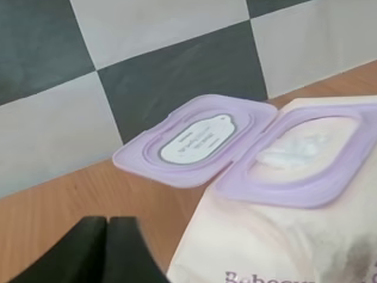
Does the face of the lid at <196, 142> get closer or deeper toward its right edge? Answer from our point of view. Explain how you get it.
Normal (right, down, forward): [-0.12, -0.87, -0.48]
Result: closer
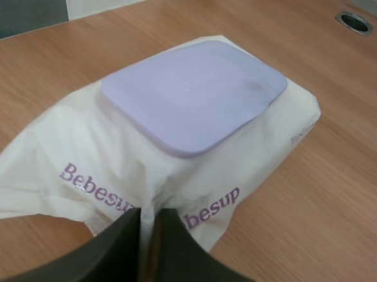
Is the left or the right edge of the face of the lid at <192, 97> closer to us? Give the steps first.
Normal (right, down, forward): [0.24, -0.63, -0.74]
Result: left
